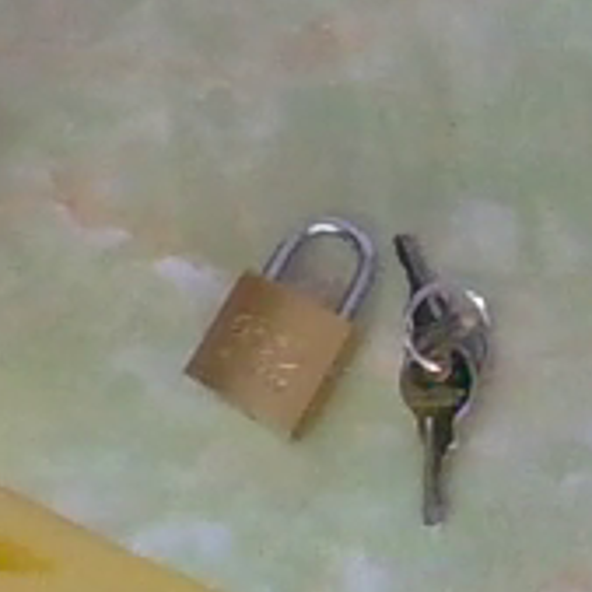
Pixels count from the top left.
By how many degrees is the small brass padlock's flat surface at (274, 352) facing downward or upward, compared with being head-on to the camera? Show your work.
Normal (right, down, forward): (-0.30, -0.32, -0.90)
Result: Up by 18°.
